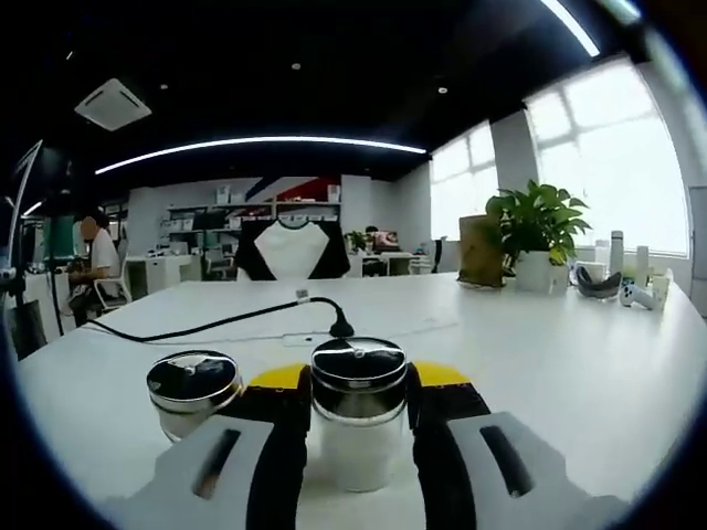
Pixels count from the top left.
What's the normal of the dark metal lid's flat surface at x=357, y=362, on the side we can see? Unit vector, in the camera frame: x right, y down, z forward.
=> [-0.03, -0.97, -0.23]
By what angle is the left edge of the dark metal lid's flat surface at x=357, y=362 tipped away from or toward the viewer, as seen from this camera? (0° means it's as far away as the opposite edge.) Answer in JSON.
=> {"direction": "away", "degrees": 2}
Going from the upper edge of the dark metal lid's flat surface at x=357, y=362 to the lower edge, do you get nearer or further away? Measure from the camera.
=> nearer
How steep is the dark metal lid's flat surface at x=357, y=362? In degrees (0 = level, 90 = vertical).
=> 9 degrees
